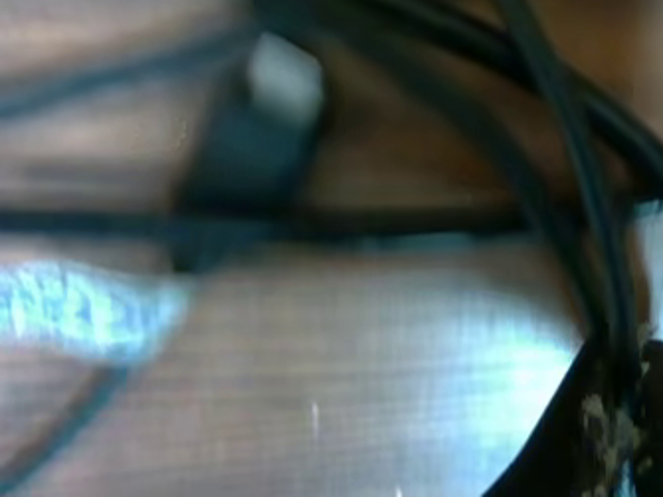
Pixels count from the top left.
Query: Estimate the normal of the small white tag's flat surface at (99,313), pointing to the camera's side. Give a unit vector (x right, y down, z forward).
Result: (-0.28, 0.54, -0.80)
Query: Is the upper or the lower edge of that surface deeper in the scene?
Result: The lower edge
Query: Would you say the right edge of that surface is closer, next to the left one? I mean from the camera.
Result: Yes
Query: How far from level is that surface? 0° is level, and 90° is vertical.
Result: 2 degrees
